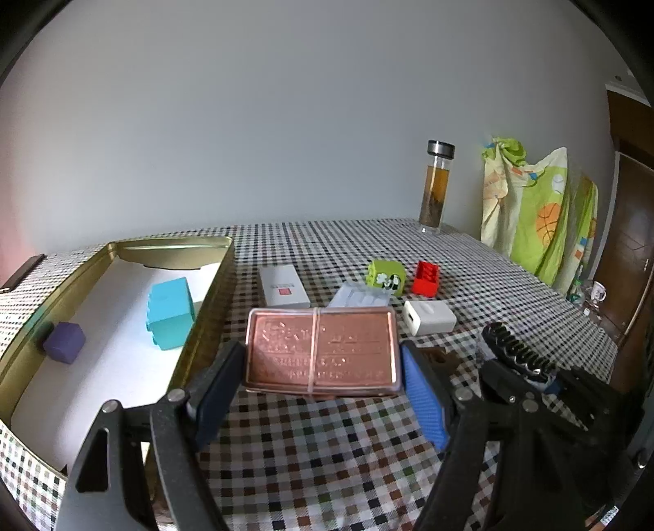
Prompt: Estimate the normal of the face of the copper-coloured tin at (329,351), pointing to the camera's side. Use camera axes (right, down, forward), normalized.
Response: [-0.10, -0.55, -0.83]

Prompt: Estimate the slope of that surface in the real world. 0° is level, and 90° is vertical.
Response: 32 degrees

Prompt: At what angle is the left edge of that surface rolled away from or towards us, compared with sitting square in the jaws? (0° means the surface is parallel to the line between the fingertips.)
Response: away from us by 8 degrees

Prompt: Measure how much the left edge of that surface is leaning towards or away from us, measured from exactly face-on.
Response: away from us by 5 degrees

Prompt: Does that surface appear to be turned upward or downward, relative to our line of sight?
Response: upward

